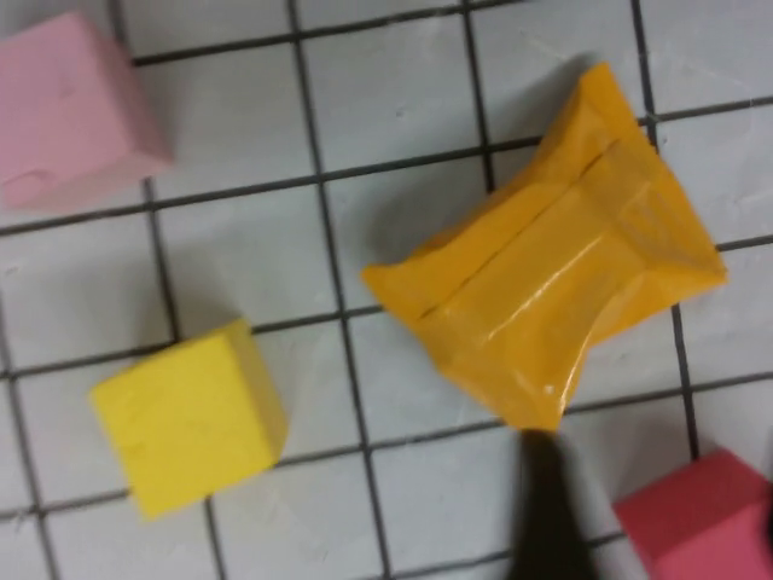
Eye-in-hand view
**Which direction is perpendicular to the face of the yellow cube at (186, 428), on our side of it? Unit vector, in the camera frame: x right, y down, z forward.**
(0.03, 0.05, -1.00)

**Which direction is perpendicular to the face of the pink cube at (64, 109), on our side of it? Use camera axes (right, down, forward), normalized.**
(0.02, 0.05, -1.00)

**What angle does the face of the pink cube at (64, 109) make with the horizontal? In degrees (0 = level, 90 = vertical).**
1 deg.

